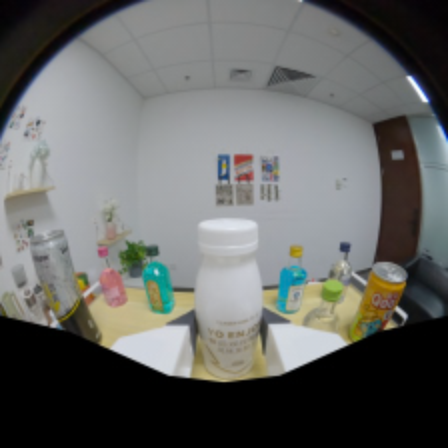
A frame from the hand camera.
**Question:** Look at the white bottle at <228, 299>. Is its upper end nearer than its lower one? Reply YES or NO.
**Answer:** YES

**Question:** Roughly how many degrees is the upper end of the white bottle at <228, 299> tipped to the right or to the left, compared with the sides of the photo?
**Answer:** To the left by 2 degrees.

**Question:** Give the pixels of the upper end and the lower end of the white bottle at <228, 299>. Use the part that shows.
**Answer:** <225, 219> and <231, 377>

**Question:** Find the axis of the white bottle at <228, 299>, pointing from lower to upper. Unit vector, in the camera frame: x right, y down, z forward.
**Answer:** (-0.04, -1.00, -0.08)

